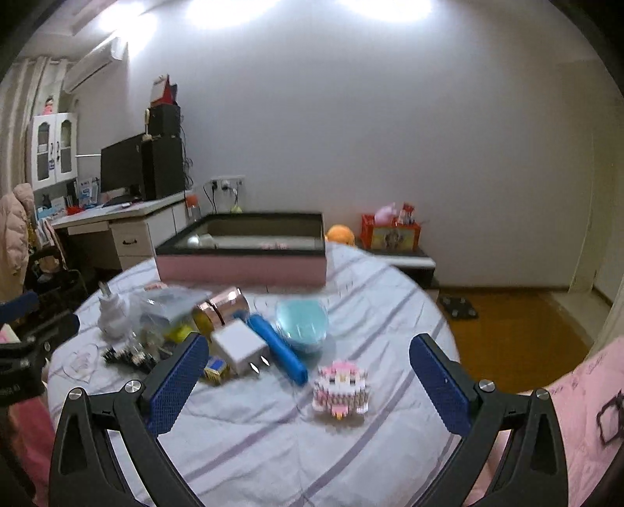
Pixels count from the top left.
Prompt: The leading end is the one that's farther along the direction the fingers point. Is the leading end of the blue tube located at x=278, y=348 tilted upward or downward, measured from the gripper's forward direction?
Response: up

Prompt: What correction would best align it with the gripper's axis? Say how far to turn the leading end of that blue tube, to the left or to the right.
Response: turn it 36° right

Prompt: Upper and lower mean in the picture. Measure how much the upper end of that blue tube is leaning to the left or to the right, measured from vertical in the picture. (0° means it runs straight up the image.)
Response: 39° left

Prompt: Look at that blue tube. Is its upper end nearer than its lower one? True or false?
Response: false

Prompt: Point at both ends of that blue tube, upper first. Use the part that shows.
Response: x=251, y=313 and x=307, y=382

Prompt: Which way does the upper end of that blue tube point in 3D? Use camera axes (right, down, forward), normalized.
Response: [-0.59, -0.35, 0.73]

